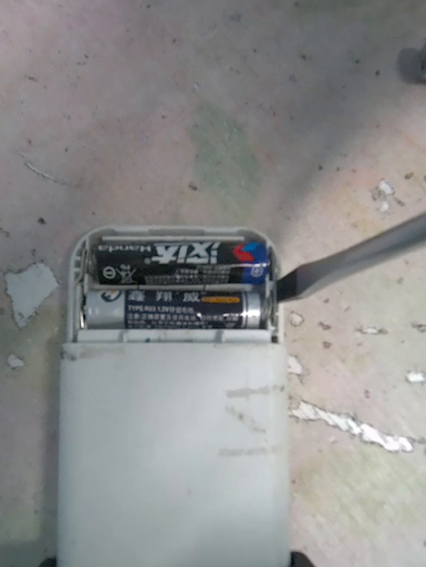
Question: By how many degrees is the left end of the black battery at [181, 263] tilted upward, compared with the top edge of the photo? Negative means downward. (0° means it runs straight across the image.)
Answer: -1

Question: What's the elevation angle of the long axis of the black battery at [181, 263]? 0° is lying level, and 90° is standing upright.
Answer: 2°

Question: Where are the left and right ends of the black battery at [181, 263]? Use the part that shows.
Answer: [92, 264] and [270, 262]

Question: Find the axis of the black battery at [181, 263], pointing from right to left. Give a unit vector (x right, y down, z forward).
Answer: (-0.99, 0.00, -0.10)

